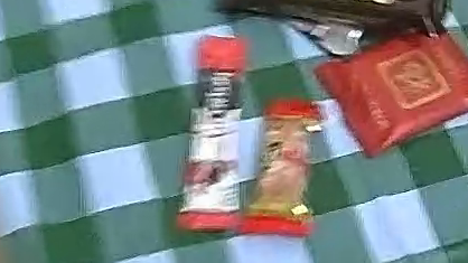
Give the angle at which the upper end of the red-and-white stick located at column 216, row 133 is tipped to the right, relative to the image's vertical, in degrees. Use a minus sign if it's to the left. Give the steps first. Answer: Ends: upper column 221, row 33; lower column 209, row 233
Result: 3
